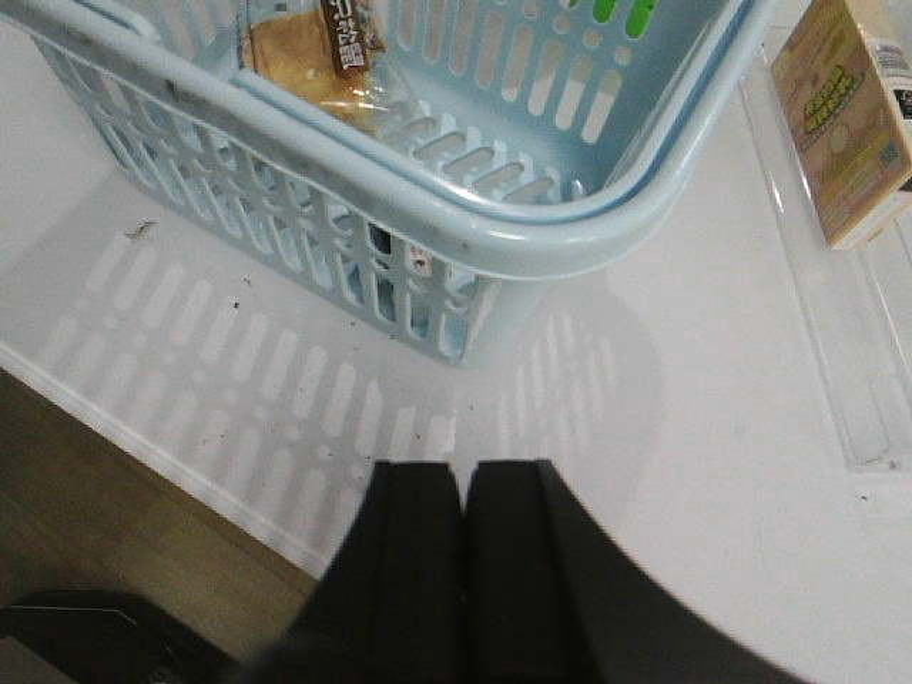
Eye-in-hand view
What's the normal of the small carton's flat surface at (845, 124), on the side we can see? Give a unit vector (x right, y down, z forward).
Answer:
(-0.99, -0.01, -0.11)
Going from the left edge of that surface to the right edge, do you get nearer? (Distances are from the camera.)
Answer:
Yes.
